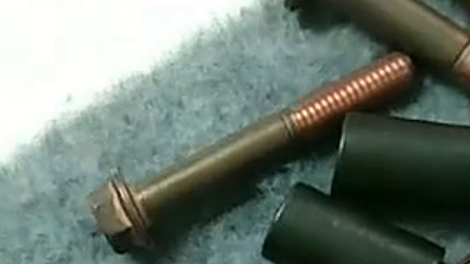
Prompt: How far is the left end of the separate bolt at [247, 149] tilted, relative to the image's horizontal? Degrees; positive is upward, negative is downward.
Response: -28

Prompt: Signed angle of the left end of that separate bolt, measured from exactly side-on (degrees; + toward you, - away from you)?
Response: 8

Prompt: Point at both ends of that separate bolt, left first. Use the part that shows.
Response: [97, 228] and [411, 63]

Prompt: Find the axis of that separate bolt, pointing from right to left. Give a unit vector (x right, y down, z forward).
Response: (-0.89, 0.44, -0.12)

